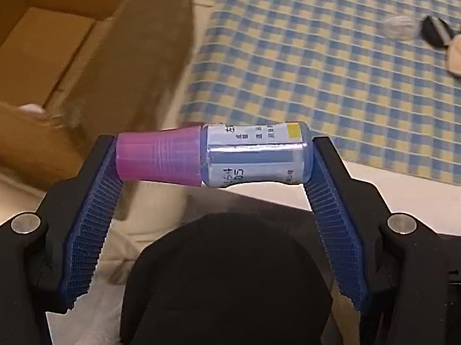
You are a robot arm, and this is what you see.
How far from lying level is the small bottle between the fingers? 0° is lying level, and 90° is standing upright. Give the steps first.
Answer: Ends: left column 116, row 155; right column 312, row 153
Axis, right to left (right, down, forward): (-1.00, 0.01, 0.08)
Up: (0.02, -0.37, -0.93)
Result: 5 degrees
